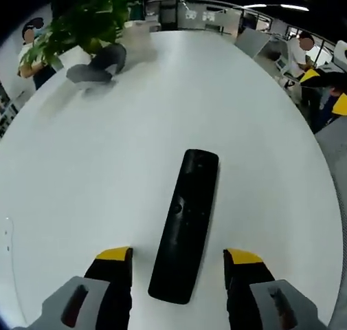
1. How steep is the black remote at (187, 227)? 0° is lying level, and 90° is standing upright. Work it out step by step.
Ends: lower (170, 302); upper (200, 150)
Axis, upper to lower (right, down, forward): x=-0.21, y=0.86, z=-0.47
Up: x=-0.04, y=-0.50, z=-0.87
Result: 1°
